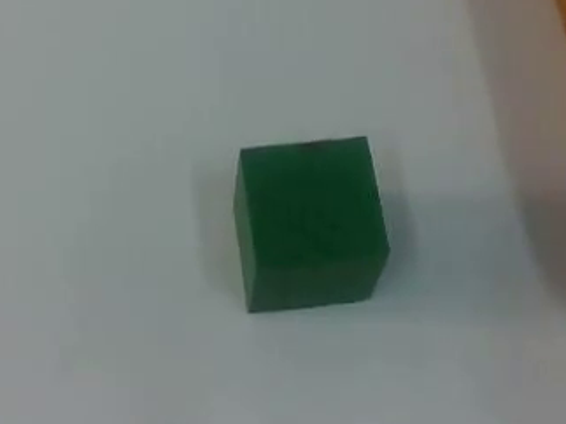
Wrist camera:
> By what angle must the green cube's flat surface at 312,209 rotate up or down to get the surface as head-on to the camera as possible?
Turn it down by 25 degrees
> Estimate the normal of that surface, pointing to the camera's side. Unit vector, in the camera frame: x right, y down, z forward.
x=0.07, y=-0.42, z=-0.91
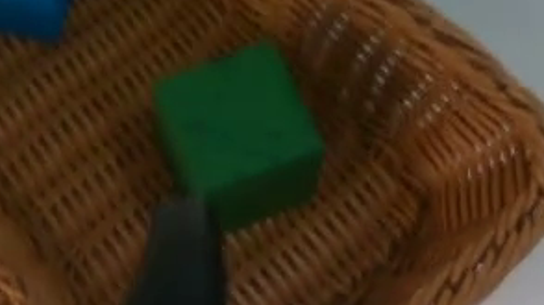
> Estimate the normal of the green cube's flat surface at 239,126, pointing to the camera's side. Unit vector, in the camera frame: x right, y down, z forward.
x=0.04, y=-0.40, z=-0.91
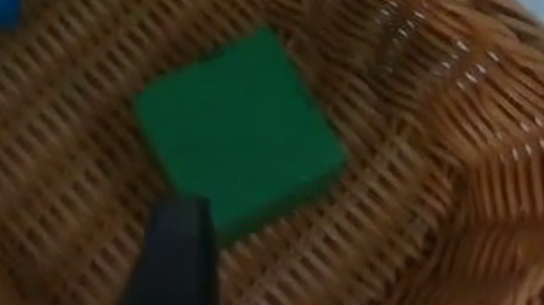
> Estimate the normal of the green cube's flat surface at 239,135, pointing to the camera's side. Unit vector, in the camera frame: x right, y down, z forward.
x=0.03, y=-0.23, z=-0.97
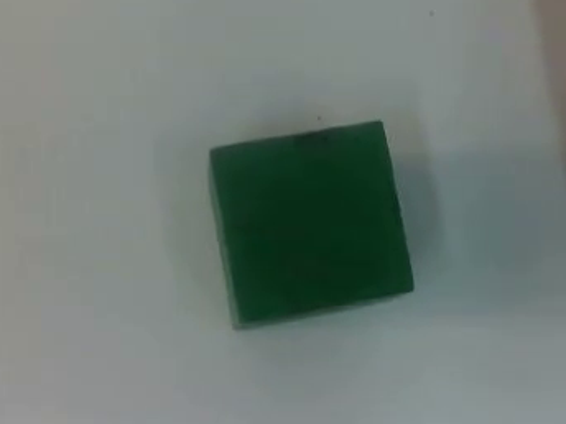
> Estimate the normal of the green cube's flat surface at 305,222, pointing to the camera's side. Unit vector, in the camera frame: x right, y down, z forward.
x=0.05, y=-0.15, z=-0.99
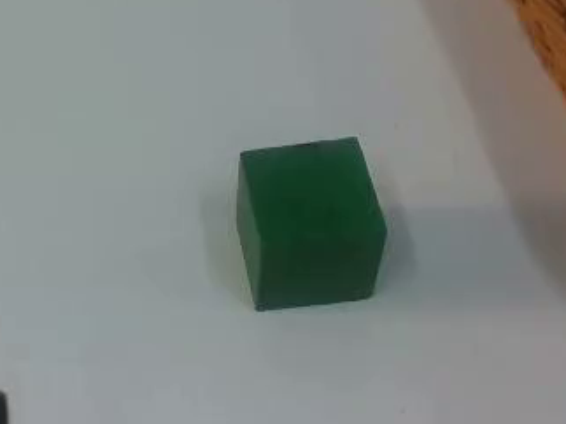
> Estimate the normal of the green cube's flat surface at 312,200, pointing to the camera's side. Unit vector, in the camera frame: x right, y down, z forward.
x=0.04, y=-0.58, z=-0.81
